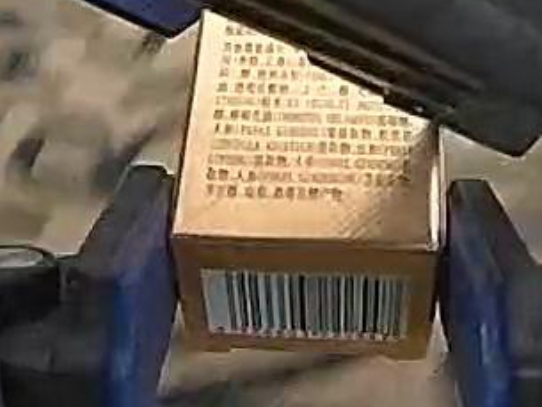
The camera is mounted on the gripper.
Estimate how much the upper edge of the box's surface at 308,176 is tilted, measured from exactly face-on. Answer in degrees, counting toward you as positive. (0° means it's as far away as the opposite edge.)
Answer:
-33
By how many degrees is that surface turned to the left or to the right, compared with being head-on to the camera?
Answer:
0°.
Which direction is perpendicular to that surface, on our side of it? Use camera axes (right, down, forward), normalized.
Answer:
(-0.02, -0.52, -0.85)
